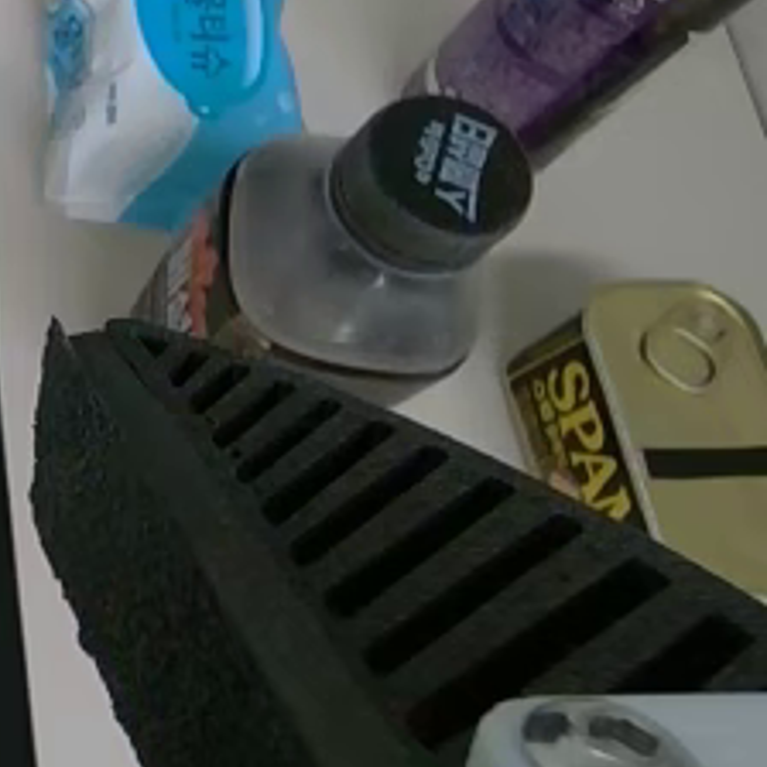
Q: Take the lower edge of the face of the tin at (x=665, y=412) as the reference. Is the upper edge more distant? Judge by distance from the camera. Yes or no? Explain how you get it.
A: Normal (right, down, forward): x=0.45, y=-0.34, z=-0.83
Result: Yes
